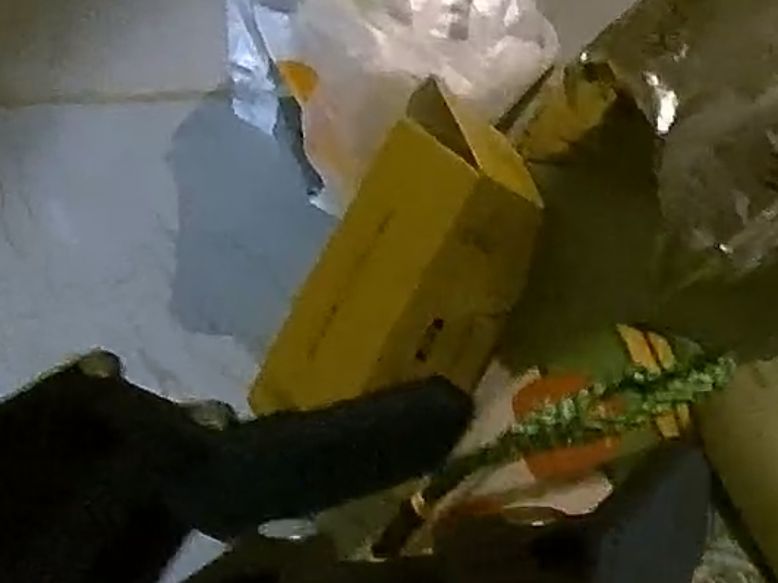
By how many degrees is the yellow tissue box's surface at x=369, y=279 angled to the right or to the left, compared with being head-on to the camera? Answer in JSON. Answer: {"direction": "left", "degrees": 44}
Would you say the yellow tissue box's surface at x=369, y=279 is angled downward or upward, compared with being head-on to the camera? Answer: up
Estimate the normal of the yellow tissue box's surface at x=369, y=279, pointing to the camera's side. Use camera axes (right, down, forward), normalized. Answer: (-0.66, -0.28, -0.70)
